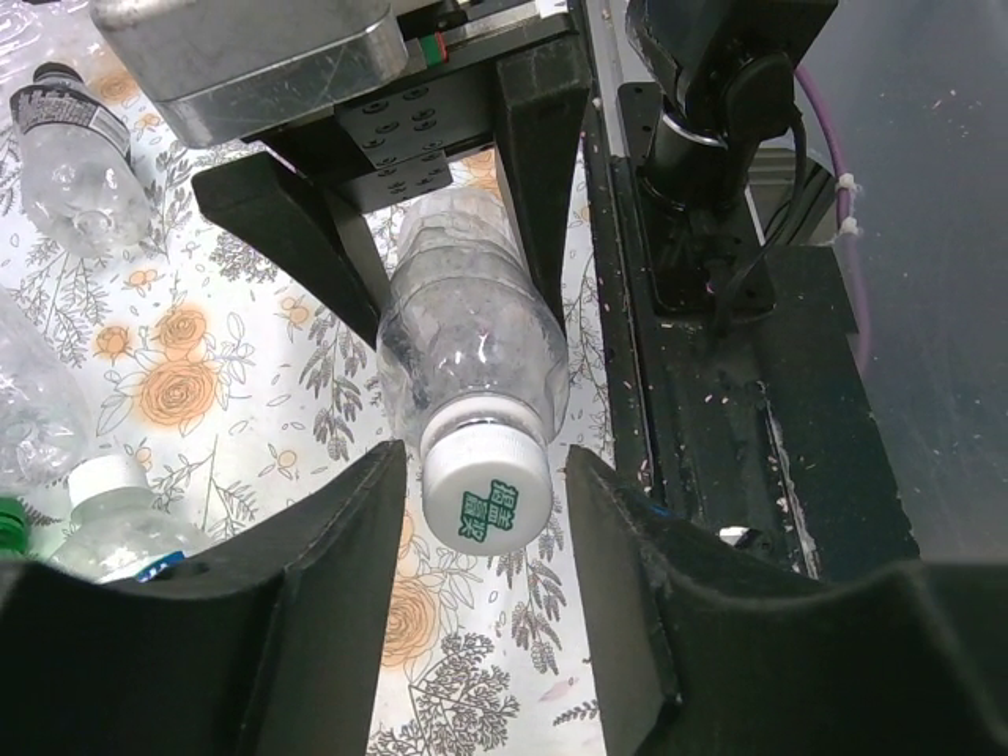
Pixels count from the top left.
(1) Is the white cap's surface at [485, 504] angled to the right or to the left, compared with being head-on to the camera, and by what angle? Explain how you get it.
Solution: Normal (right, down, forward): (0.04, 0.41, -0.91)
Result: To the right by 1°
